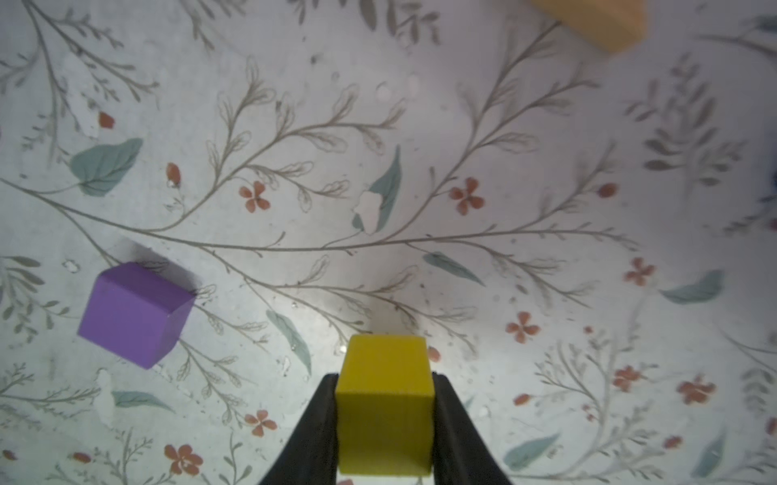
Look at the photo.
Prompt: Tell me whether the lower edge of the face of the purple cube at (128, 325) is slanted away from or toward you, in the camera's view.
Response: Away.

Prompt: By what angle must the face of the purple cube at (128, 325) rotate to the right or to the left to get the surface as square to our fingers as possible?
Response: Turn it 1° right.

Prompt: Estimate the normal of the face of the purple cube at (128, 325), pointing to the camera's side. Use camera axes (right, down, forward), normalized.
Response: x=0.00, y=0.23, z=-0.97

